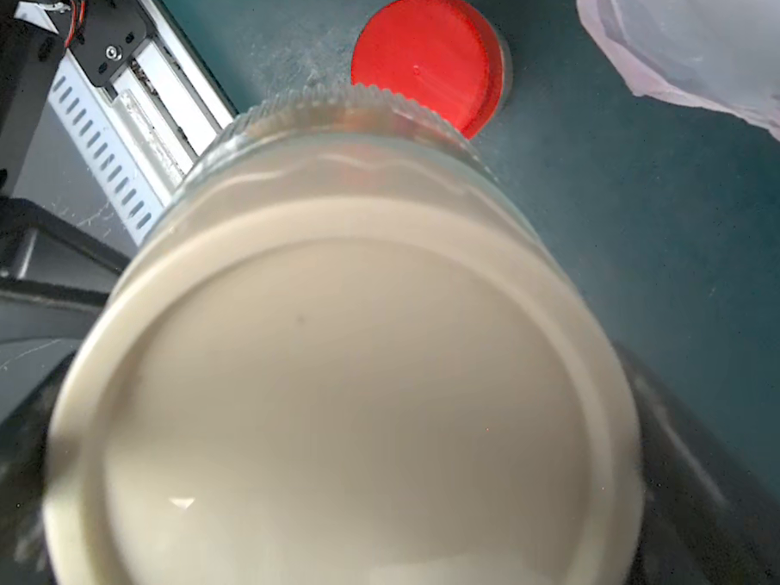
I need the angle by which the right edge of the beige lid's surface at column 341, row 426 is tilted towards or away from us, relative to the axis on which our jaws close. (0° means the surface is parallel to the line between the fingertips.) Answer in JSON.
{"direction": "none", "degrees": 0}
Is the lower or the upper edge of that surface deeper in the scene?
the lower edge
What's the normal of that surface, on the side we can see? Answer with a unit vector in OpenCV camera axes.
x=0.07, y=0.43, z=-0.90
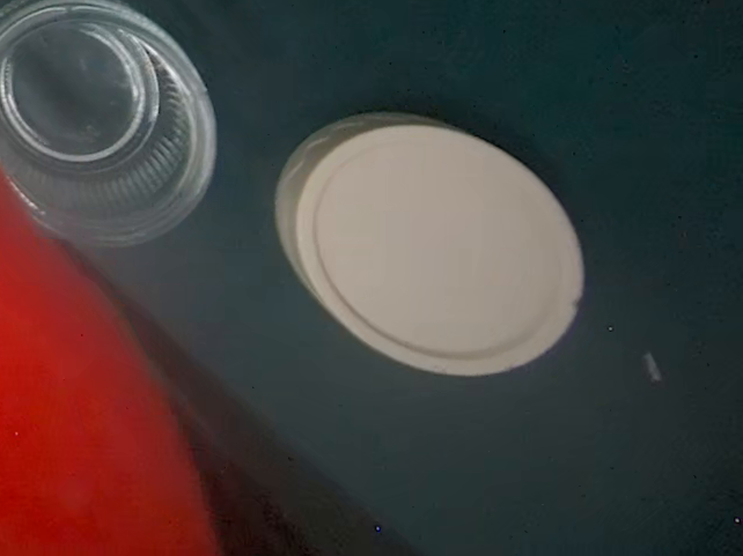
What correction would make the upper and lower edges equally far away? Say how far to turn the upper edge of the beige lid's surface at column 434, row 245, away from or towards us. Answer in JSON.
{"turn": "away", "degrees": 15}
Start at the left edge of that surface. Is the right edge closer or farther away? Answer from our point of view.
farther away
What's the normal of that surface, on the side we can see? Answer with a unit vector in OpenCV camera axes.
x=0.33, y=0.28, z=-0.90
